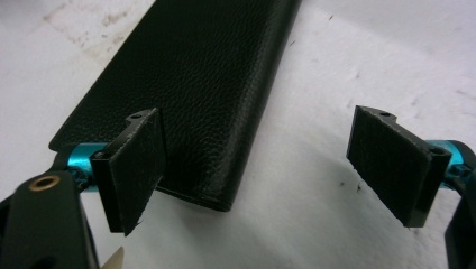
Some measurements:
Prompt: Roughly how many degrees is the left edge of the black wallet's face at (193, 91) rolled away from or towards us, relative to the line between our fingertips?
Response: Away from us by 11°.

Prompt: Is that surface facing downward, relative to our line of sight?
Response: Nope.

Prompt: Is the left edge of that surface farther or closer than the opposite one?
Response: Farther.

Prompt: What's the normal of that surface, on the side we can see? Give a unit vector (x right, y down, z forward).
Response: [-0.18, -0.45, -0.88]

